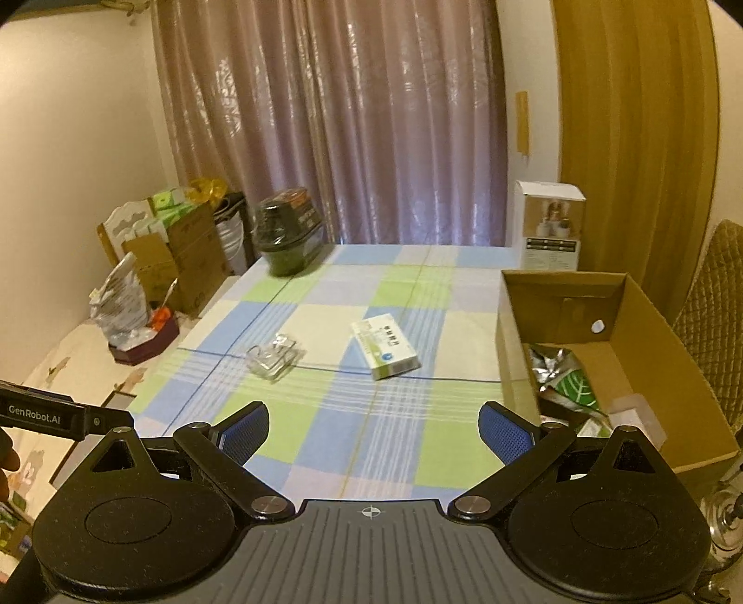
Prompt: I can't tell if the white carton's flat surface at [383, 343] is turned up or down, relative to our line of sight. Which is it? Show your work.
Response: Normal (right, down, forward): x=-0.12, y=-0.84, z=-0.54
Result: Up

